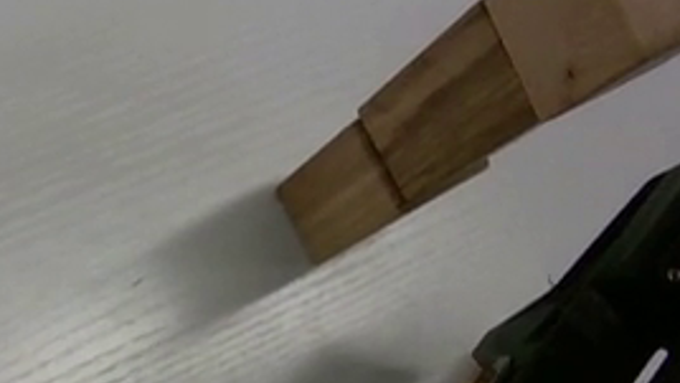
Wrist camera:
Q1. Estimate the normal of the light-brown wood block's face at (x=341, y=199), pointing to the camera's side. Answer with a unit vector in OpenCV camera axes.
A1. [-0.78, 0.40, -0.49]

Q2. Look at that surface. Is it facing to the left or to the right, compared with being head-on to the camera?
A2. left

